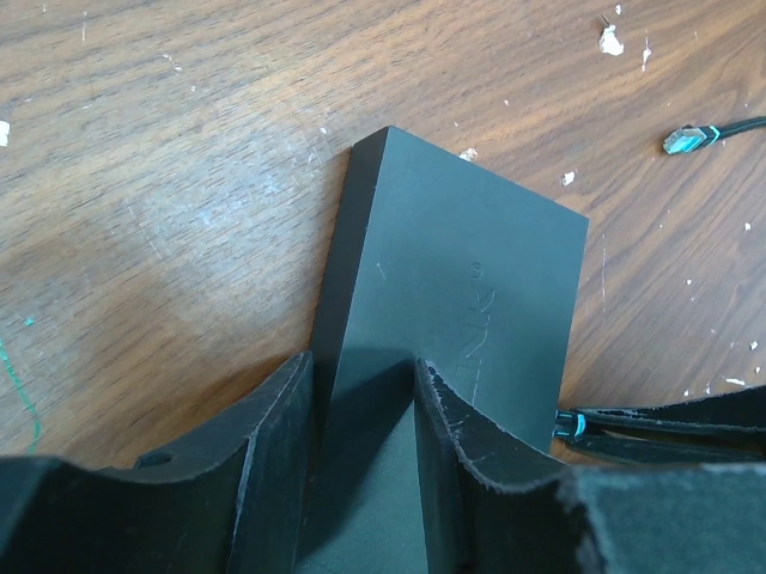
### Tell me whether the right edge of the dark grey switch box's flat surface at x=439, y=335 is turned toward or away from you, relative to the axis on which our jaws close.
Away

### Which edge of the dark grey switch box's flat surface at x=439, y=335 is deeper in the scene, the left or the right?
Right

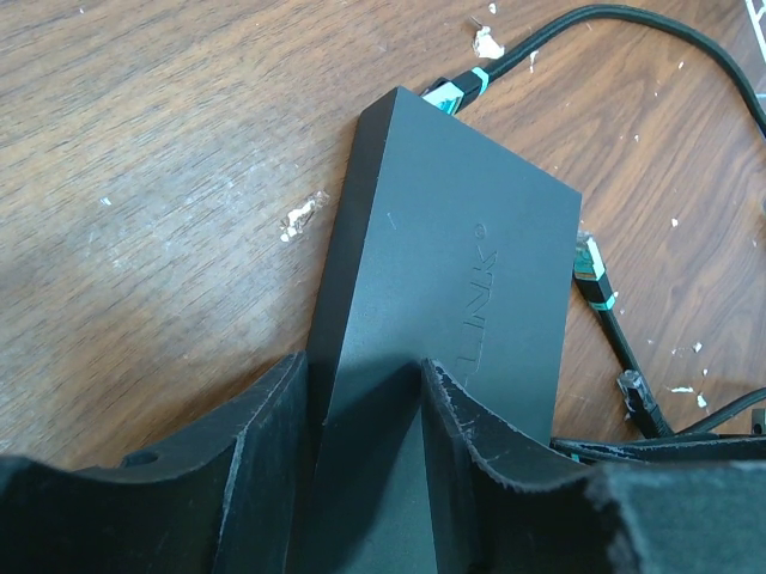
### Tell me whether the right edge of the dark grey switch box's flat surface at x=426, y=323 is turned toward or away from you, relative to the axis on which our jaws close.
Away

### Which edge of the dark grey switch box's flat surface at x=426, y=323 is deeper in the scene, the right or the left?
Right

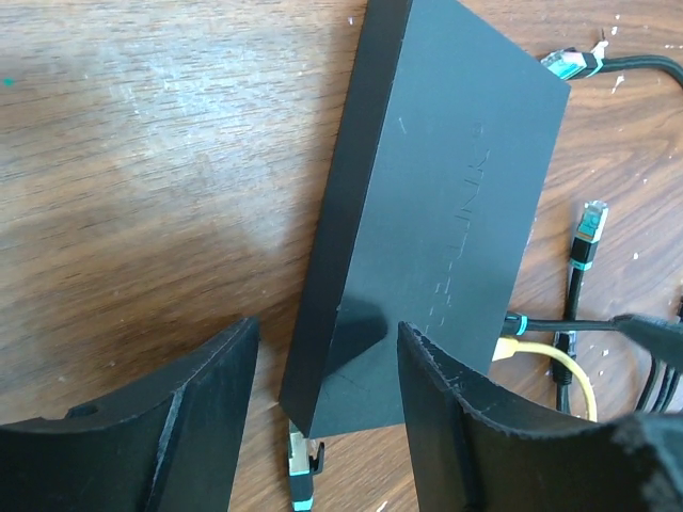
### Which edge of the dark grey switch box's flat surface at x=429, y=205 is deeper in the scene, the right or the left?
Right

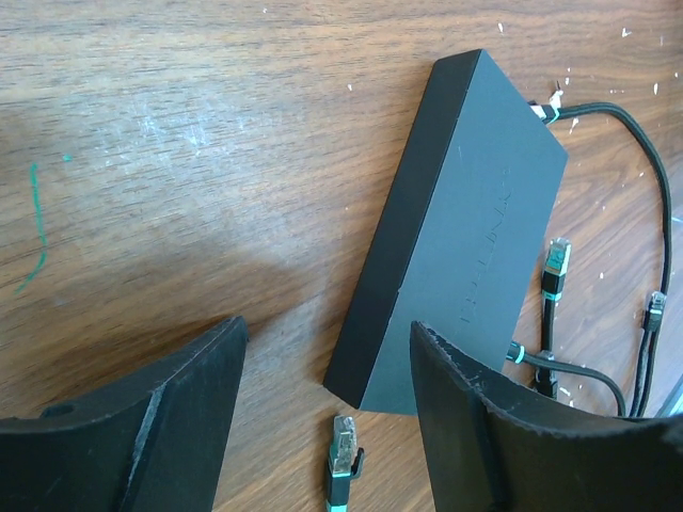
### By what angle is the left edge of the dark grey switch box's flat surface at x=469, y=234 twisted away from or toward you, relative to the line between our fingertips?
Toward by 38 deg

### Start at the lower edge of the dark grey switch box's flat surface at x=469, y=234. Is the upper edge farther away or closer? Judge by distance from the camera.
Closer

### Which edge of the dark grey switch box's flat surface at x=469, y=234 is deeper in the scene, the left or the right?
Right

